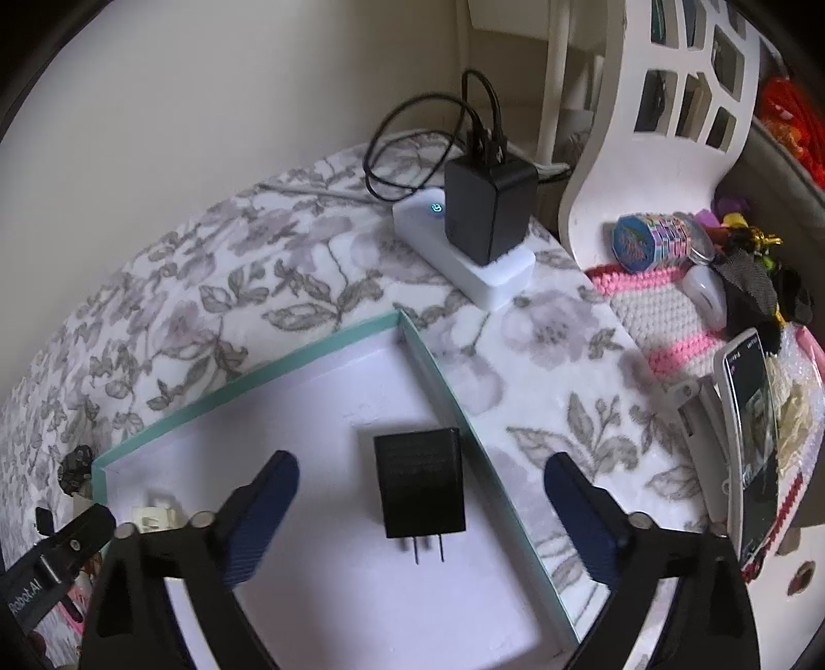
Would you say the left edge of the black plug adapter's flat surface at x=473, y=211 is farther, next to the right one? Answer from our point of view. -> Yes.
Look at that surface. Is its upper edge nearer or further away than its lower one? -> Nearer.
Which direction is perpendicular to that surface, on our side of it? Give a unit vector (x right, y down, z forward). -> x=-0.78, y=0.57, z=-0.26
